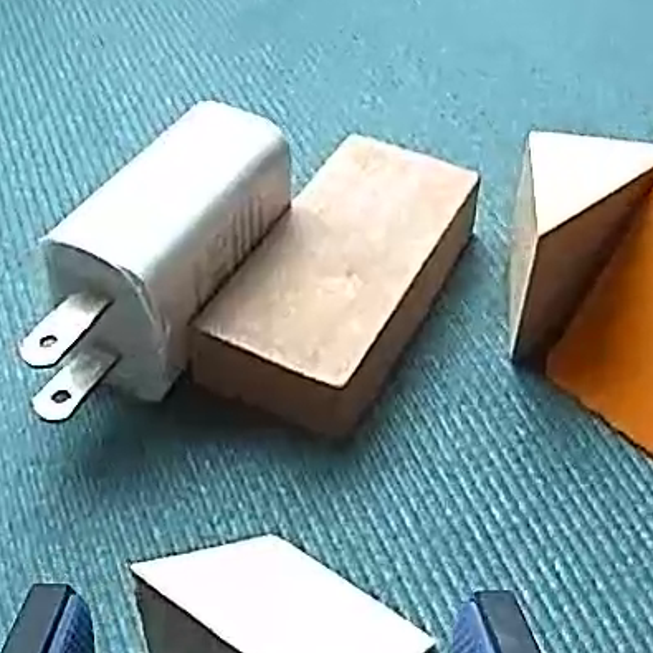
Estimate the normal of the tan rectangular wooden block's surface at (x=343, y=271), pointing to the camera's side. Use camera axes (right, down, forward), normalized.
[0.05, -0.68, -0.73]
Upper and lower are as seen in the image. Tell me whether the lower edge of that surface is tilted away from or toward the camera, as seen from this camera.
toward the camera
